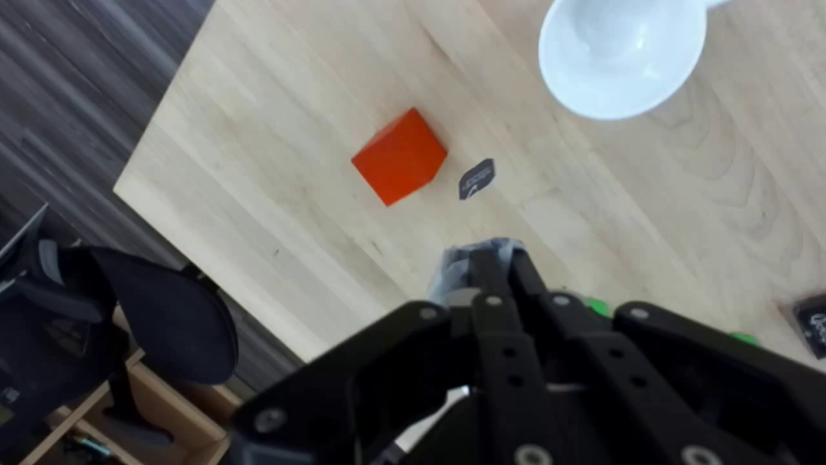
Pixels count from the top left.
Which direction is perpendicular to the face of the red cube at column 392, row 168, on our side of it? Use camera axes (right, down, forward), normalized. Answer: (-0.34, 0.51, -0.79)
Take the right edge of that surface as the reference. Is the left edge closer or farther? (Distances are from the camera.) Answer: Farther
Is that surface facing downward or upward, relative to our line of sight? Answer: Down
